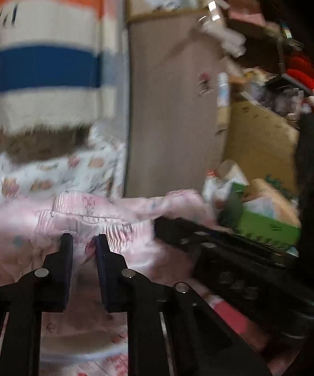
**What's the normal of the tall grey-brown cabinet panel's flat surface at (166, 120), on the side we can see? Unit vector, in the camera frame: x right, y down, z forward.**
[-0.46, 0.31, -0.83]

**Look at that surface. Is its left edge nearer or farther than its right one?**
Farther.

